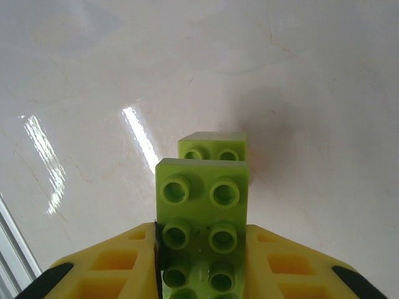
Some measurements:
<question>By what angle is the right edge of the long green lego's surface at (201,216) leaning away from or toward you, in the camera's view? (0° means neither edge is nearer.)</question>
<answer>5° toward me</answer>
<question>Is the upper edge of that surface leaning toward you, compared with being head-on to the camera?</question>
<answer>yep</answer>
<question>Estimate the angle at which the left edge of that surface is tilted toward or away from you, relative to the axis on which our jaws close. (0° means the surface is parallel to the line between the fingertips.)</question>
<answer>5° away from me</answer>
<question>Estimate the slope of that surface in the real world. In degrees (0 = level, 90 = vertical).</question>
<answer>9°</answer>
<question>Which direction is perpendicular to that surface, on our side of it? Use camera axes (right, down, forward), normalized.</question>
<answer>(-0.09, 0.14, -0.99)</answer>
